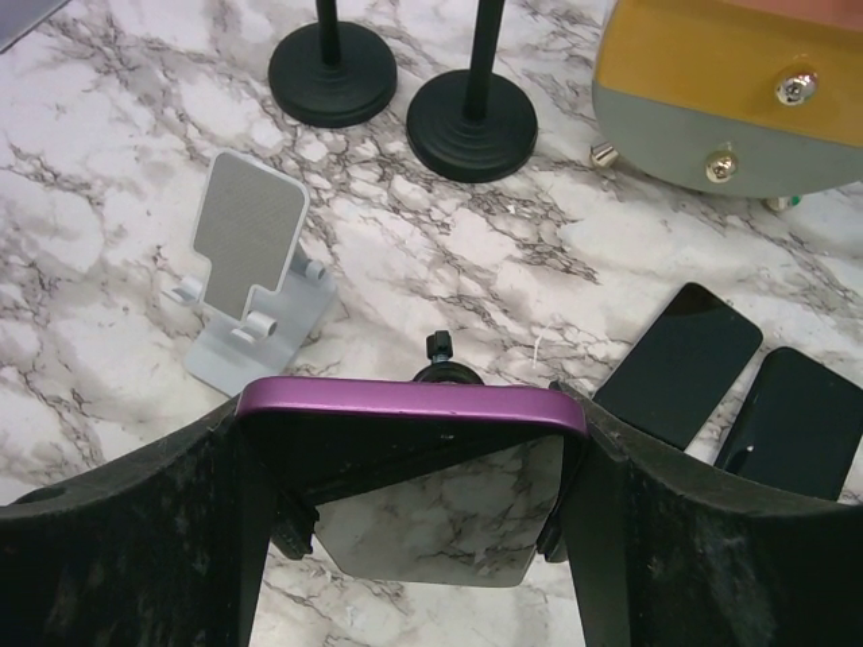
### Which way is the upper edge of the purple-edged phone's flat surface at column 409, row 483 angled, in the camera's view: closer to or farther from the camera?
closer

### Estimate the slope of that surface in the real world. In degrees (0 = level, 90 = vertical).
70 degrees

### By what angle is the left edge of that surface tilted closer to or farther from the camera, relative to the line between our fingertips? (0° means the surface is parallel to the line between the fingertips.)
farther by 3 degrees

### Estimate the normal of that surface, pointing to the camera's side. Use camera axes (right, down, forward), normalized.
(-0.06, 0.75, -0.66)

